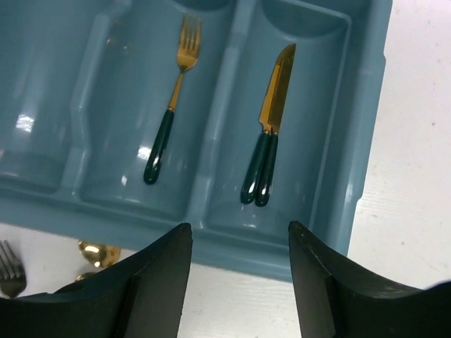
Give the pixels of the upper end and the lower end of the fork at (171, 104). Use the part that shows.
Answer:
(198, 18) and (148, 184)
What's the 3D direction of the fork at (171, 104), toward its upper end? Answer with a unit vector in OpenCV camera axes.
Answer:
x=0.26, y=-0.95, z=0.15
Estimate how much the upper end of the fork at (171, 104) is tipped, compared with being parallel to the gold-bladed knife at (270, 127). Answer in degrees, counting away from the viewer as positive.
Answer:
-2
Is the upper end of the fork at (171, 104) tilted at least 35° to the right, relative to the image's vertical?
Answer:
no
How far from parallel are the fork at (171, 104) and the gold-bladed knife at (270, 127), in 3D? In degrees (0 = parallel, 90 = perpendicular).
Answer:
4°
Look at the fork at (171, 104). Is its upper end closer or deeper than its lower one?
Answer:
deeper
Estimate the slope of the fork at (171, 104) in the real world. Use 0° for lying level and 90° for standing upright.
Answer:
1°
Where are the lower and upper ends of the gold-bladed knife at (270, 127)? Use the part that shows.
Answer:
(255, 205) and (286, 42)
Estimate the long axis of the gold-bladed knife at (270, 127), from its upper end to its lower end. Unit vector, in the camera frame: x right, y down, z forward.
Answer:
x=-0.20, y=0.96, z=-0.18
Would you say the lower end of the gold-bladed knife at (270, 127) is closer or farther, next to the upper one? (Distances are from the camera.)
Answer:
closer
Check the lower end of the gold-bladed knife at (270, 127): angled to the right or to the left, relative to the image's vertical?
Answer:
to the left
